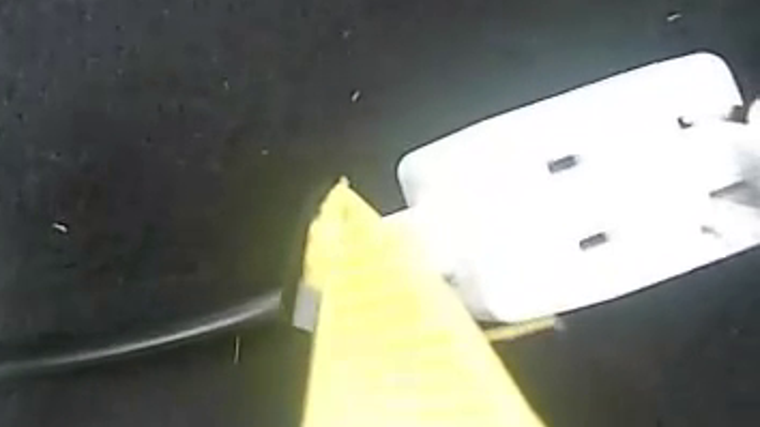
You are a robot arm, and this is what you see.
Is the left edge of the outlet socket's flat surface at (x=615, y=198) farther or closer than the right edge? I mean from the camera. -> closer
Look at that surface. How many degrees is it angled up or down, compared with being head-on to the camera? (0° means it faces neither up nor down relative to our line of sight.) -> 6 degrees up
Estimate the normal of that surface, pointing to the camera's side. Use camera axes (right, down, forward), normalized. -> (0.28, -0.06, -0.96)
